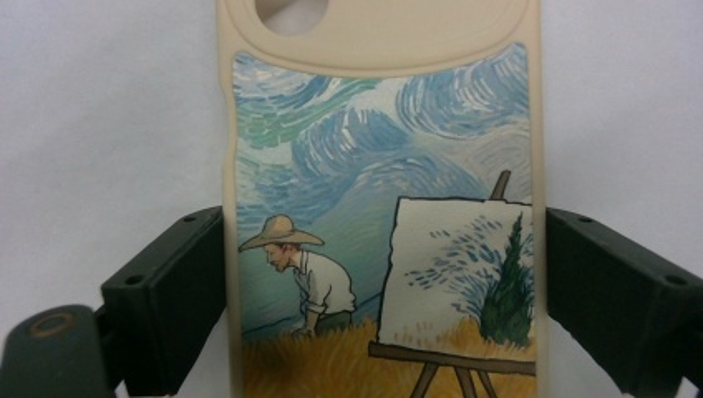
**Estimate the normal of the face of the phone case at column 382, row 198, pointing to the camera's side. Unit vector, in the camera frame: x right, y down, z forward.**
x=-0.01, y=-0.03, z=-1.00

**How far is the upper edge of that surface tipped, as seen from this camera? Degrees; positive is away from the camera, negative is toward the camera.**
2

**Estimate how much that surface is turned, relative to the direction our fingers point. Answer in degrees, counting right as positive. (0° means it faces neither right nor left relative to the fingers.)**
-1

